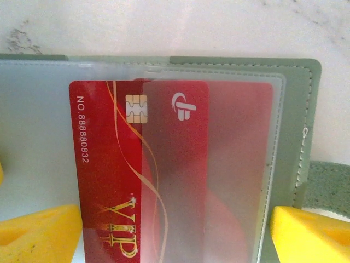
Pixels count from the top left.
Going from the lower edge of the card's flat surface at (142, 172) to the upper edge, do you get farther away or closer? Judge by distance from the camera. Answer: Closer
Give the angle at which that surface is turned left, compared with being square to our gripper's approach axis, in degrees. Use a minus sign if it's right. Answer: 2
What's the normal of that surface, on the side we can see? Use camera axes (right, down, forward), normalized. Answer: (-0.04, 0.17, -0.98)
